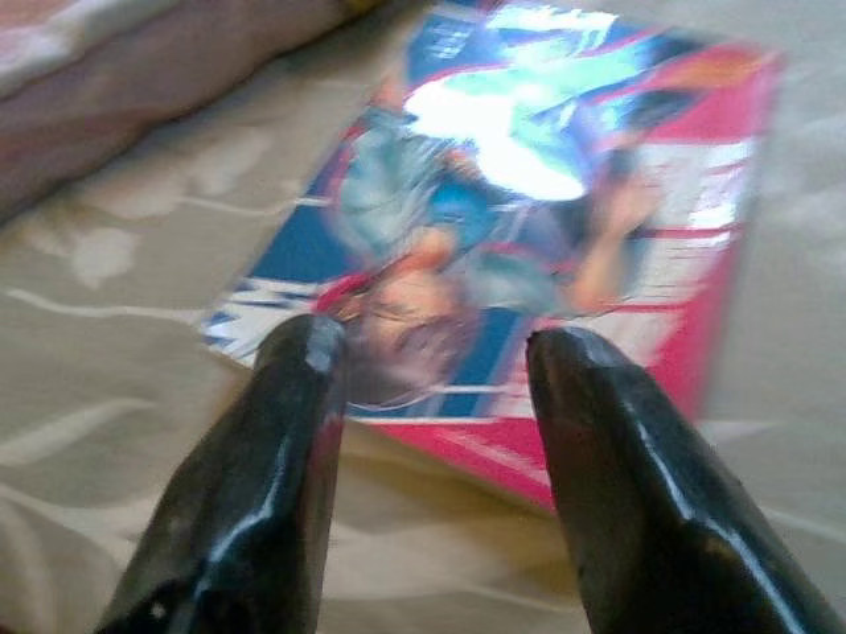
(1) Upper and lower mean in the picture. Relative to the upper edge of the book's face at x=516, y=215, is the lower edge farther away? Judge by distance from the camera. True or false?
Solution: False
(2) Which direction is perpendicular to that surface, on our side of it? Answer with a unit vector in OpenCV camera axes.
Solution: [-0.06, -0.45, -0.89]
